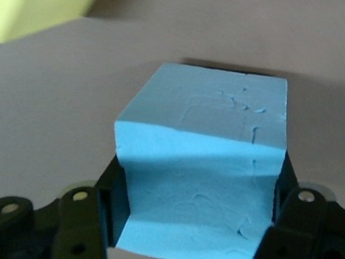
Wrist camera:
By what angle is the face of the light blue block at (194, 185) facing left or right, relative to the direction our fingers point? 8 degrees left.
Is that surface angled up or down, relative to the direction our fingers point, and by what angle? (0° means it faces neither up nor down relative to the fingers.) 11 degrees down.
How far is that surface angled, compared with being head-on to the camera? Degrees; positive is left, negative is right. 16
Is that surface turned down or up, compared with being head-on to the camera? Down.
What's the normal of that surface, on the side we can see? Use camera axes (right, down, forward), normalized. [-0.27, 0.50, -0.82]
